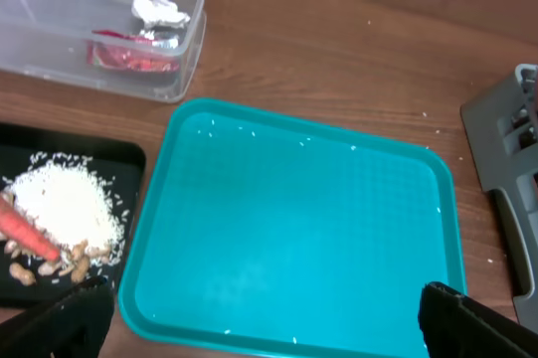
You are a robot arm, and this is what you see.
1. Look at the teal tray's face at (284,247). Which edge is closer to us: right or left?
The left edge
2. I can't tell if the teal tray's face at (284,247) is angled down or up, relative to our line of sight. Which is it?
Up
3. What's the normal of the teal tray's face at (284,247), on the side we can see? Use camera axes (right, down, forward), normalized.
(0.20, -0.39, -0.90)
